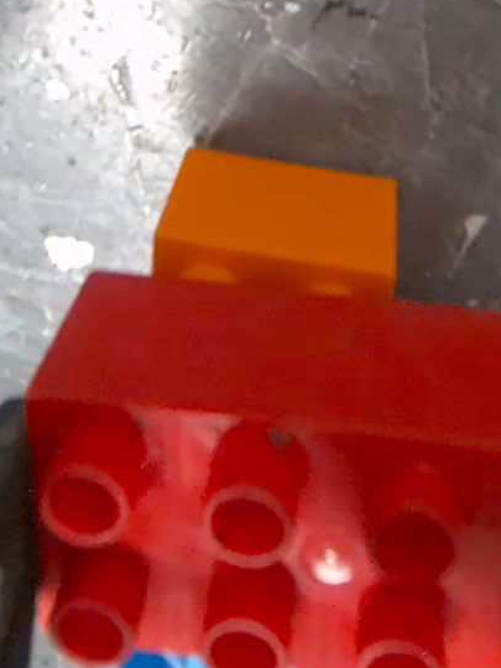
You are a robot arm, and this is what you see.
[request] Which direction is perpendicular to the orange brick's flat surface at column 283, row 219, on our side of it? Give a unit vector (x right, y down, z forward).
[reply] (0.07, -0.73, -0.68)
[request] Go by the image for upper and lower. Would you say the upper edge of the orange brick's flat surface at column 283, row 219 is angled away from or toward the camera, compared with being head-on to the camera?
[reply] away
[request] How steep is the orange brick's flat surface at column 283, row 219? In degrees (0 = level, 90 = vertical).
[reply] 90 deg
